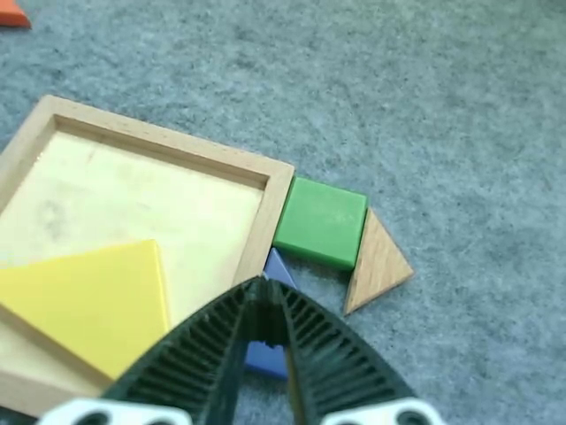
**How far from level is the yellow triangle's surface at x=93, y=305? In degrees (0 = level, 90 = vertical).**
2°

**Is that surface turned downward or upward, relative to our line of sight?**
up

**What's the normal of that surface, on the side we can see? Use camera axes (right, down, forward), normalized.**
x=0.11, y=-0.46, z=-0.88

